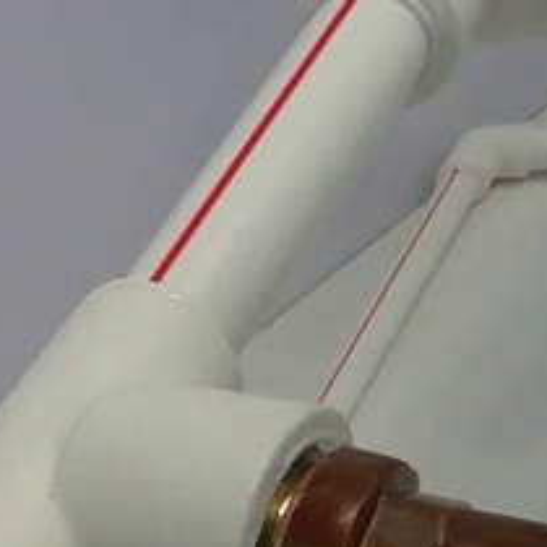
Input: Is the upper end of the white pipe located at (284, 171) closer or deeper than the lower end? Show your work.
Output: Ends: upper (405, 8); lower (183, 309)
Axis, lower to upper (right, down, forward): [0.40, -0.60, 0.70]
Result: deeper
